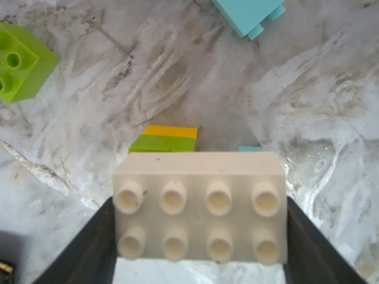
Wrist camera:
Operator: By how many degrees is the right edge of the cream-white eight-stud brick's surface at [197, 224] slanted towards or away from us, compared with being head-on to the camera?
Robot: 5° towards us
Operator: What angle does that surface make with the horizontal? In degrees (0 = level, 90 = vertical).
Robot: 5°
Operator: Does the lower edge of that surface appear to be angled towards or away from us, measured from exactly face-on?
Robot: away from us
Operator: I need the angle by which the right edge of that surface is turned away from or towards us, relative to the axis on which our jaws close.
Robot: 4° towards us
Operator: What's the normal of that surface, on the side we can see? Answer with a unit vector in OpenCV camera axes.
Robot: x=-0.11, y=0.23, z=-0.97
